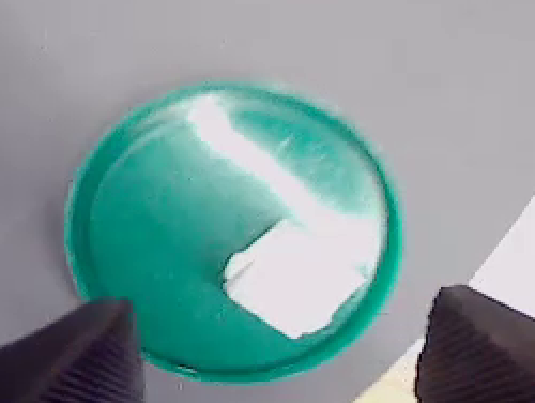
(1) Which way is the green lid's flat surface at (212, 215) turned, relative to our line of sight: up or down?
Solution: down
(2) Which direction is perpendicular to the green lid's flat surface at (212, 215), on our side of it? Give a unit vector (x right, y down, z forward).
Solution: (0.13, 0.18, -0.97)
